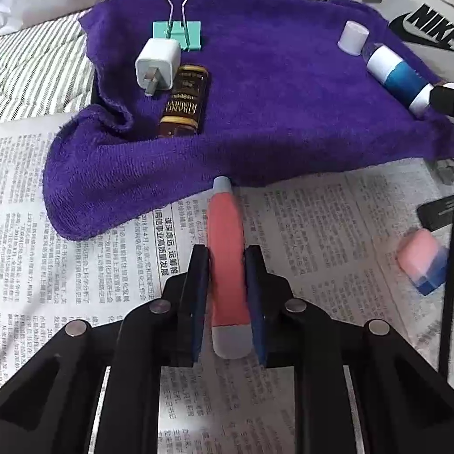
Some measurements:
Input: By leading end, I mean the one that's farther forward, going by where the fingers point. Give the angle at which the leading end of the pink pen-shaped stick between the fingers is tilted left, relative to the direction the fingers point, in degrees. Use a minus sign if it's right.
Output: 3
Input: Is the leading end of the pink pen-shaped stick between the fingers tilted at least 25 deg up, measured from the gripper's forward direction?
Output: yep
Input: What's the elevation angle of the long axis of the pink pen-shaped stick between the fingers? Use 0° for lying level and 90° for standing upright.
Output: 9 deg
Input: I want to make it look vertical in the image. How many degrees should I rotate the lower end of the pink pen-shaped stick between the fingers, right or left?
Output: turn it left by 3 deg
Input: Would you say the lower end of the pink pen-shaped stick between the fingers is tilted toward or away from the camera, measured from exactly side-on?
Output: toward the camera
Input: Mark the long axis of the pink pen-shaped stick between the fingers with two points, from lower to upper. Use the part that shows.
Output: (x=232, y=358) and (x=222, y=176)
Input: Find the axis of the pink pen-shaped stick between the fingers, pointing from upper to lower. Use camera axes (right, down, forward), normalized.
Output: x=0.05, y=0.87, z=-0.50
